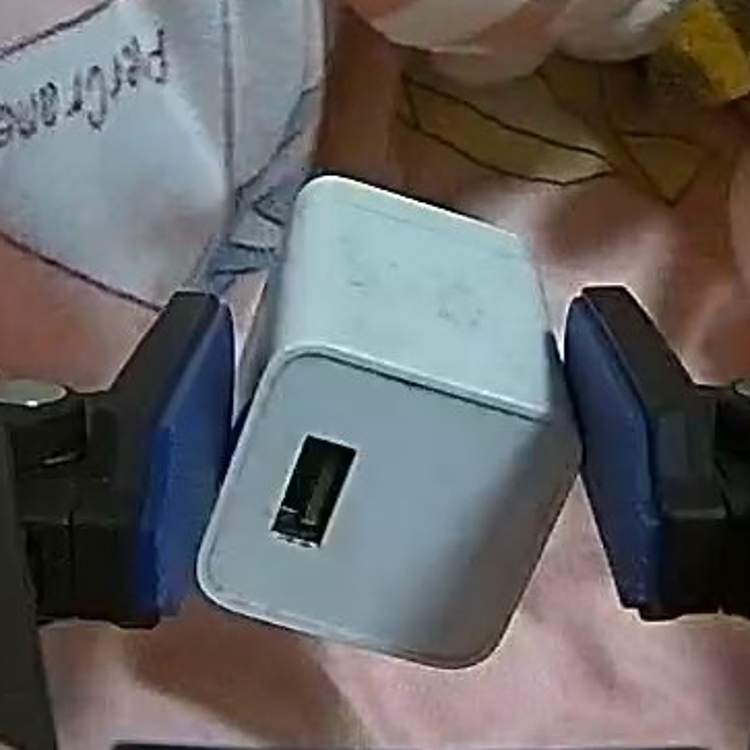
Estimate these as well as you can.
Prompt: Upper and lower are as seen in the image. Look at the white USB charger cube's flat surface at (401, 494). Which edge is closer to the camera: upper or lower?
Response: Upper.

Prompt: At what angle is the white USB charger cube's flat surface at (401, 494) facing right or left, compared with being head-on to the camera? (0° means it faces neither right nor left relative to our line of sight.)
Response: Right by 4 degrees.

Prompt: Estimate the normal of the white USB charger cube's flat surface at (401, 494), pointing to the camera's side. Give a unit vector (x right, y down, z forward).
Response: (0.04, 0.42, -0.91)

